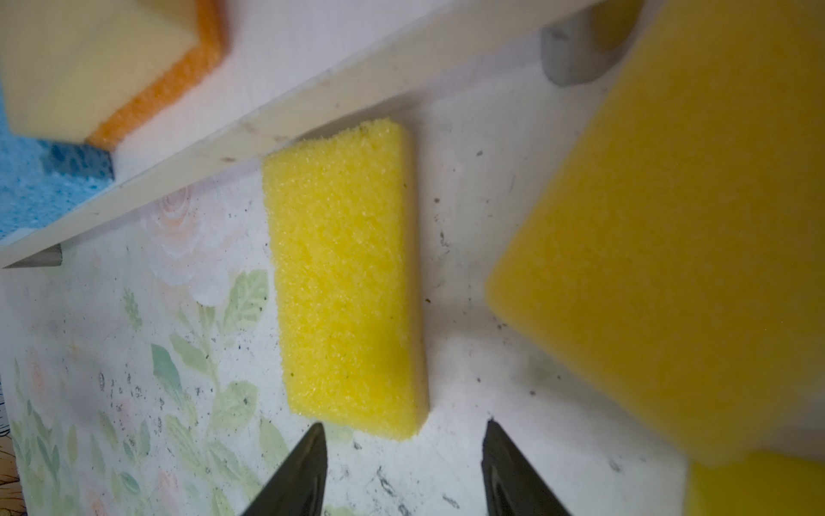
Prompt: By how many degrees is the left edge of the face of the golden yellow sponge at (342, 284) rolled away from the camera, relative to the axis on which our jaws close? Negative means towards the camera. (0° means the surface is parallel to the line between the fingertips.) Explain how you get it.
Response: Normal (right, down, forward): x=-0.42, y=0.06, z=-0.91
Line between the fingertips: x=1.00, y=0.00, z=0.04
Result: 27

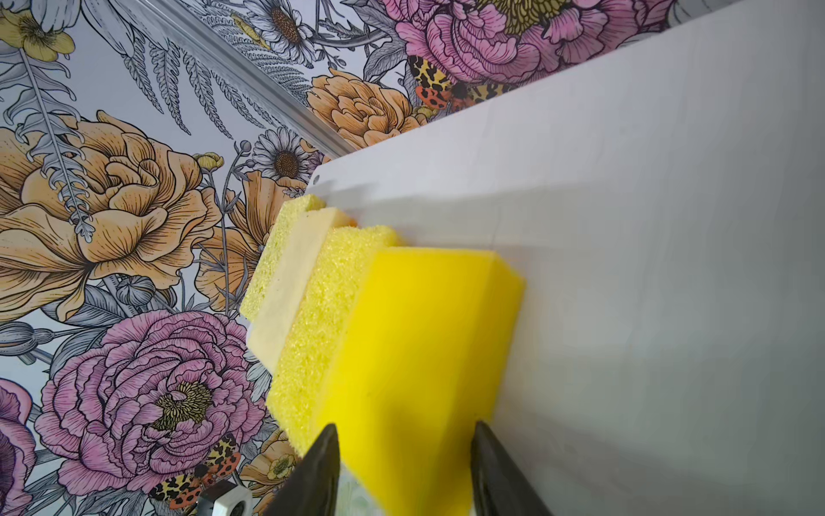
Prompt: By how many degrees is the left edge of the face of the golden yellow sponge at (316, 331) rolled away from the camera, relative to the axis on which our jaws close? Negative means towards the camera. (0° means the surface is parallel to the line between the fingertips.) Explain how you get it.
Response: Normal (right, down, forward): x=-0.66, y=-0.39, z=-0.64
Line between the fingertips: x=1.00, y=0.00, z=0.04
Result: 43

